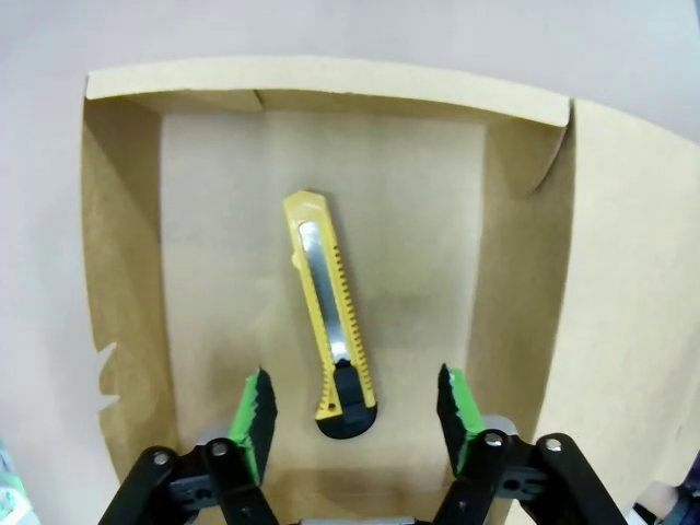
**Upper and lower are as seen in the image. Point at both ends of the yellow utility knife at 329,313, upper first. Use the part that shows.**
303,191 and 357,436

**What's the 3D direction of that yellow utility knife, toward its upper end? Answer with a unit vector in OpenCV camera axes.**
(-0.19, -0.96, -0.20)

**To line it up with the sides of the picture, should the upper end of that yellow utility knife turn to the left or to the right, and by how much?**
turn it right by 13 degrees

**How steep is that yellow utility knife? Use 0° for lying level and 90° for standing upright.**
3 degrees

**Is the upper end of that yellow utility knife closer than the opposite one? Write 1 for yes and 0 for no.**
1

